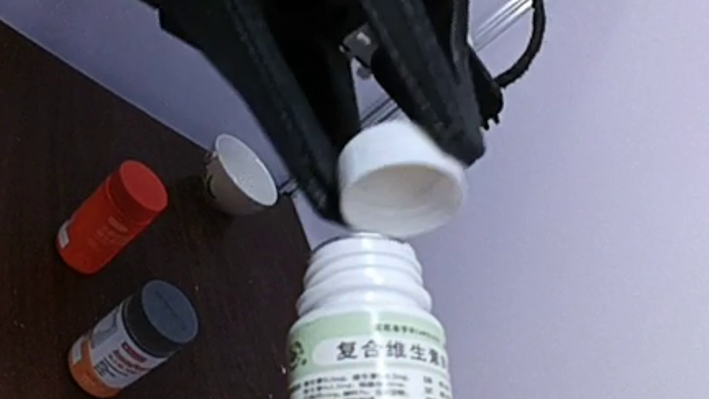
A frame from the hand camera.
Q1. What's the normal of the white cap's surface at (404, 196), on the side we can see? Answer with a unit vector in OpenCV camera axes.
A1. (0.05, 0.76, -0.65)

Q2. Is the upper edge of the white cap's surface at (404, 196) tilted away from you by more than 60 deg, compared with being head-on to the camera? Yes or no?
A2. No

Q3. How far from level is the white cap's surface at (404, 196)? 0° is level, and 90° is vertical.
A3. 77 deg

